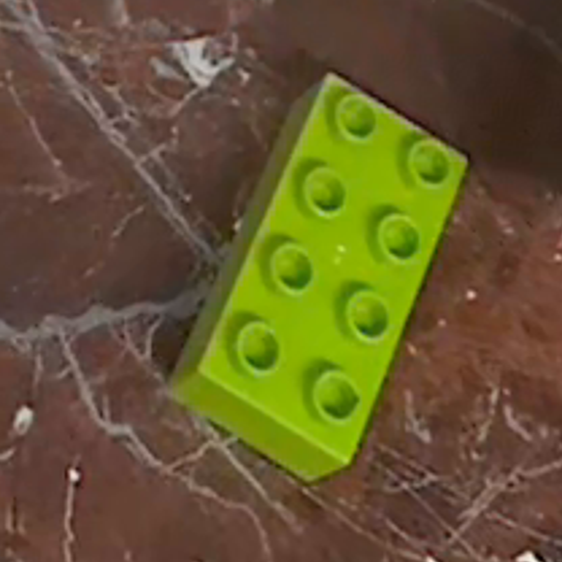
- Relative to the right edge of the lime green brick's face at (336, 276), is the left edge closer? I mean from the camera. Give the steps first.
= Normal (right, down, forward): x=0.37, y=-0.25, z=-0.90
Result: yes
